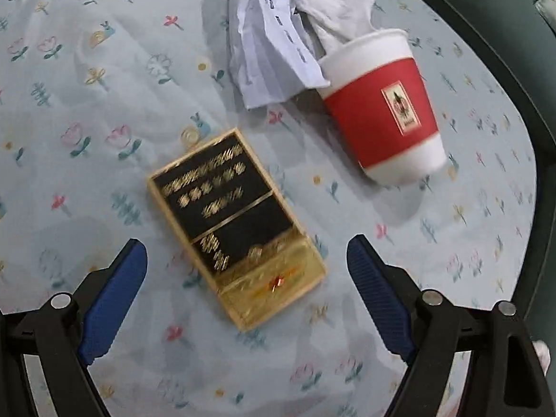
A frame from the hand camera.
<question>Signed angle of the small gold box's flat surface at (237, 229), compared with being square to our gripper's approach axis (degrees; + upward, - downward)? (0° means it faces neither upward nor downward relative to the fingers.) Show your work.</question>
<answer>Normal (right, down, forward): x=0.26, y=-0.11, z=-0.96
Fingers: x=-0.12, y=-0.42, z=0.90
Result: 31</answer>
